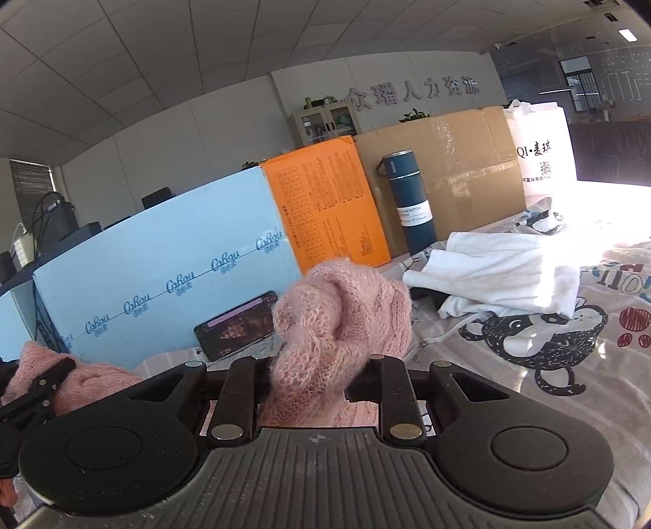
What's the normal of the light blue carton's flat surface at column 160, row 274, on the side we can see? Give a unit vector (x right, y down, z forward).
(0.46, 0.09, -0.88)
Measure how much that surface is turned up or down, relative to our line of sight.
Down by 7 degrees.
